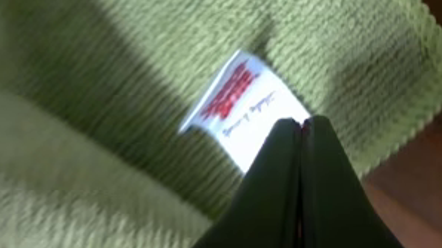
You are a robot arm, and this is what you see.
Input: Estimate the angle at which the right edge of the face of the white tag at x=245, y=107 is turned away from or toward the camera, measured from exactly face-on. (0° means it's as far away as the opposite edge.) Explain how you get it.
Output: Normal (right, down, forward): x=-0.30, y=0.29, z=-0.91
Result: toward the camera by 15°
